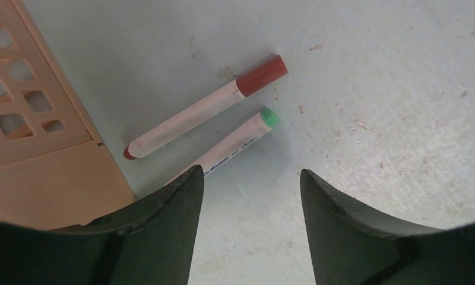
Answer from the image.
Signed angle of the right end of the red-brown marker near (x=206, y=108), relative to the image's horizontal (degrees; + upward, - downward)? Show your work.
Ends: right (x=284, y=64); left (x=124, y=156)
Result: 30
